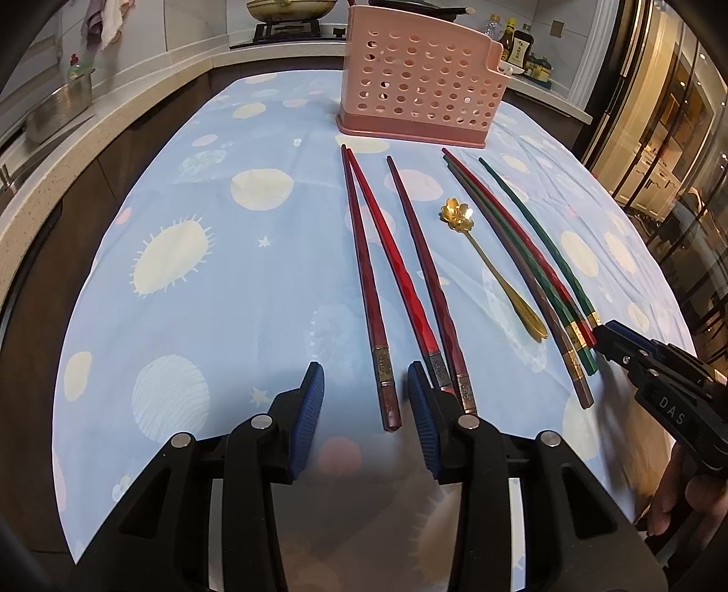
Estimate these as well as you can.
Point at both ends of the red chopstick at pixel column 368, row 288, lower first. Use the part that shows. column 393, row 431 and column 343, row 145
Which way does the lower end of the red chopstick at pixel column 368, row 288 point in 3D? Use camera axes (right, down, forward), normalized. x=0.14, y=0.84, z=-0.53
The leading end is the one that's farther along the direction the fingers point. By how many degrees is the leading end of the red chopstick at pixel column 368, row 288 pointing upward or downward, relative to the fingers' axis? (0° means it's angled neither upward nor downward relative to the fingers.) 42 degrees upward
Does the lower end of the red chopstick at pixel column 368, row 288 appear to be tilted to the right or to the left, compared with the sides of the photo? to the right
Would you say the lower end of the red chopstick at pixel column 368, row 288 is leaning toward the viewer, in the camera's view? yes
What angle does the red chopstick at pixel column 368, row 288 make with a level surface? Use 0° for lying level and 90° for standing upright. 0 degrees
